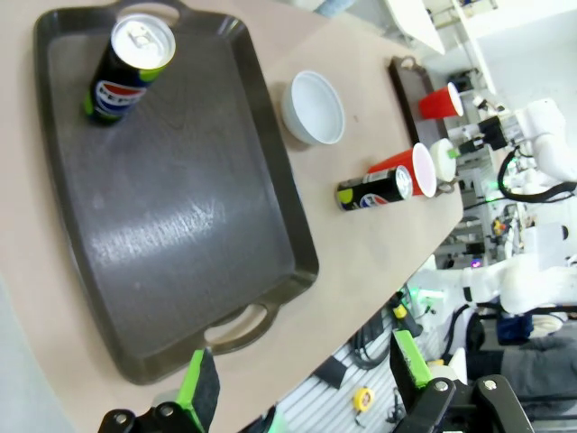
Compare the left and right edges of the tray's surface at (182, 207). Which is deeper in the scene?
Right.
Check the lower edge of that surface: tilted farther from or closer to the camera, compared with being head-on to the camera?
Closer.
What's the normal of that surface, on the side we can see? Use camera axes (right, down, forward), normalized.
(0.70, -0.13, -0.71)
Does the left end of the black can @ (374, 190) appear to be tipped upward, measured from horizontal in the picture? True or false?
False.
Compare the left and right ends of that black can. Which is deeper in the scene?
Left.
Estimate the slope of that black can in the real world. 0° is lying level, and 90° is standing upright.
89 degrees.
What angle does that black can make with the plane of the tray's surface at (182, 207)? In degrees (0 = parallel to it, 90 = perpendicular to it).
89 degrees.
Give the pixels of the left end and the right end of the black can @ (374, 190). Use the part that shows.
(336, 199) and (412, 182)
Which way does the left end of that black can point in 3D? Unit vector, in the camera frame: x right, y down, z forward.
(-0.69, 0.14, 0.71)
